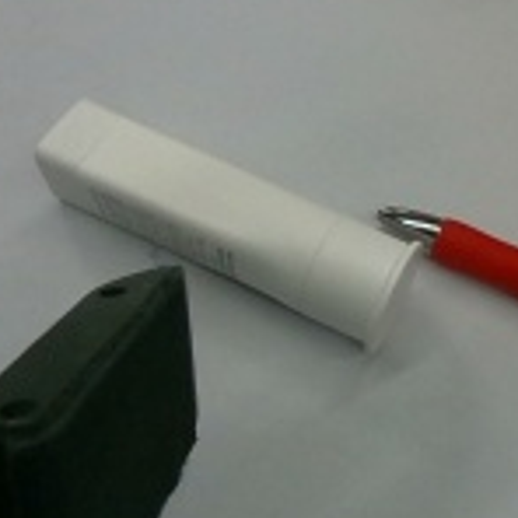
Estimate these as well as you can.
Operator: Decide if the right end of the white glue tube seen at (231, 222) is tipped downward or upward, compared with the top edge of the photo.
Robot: downward
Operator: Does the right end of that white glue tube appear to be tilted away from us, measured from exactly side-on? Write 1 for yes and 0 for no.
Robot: 0
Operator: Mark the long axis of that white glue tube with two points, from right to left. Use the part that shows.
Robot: (399, 302) and (45, 134)
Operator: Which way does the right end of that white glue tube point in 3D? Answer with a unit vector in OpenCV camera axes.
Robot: (0.85, 0.42, -0.32)
